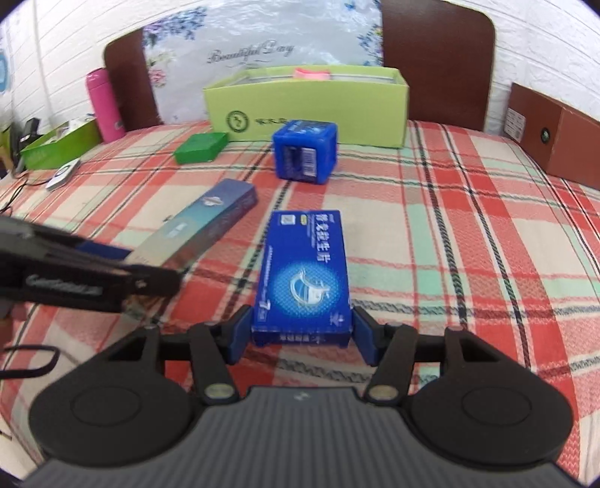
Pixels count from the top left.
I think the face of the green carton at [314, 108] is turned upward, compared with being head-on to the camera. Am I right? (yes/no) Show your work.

Normal (right, down, forward): (-0.23, 0.70, -0.67)
Result: No.

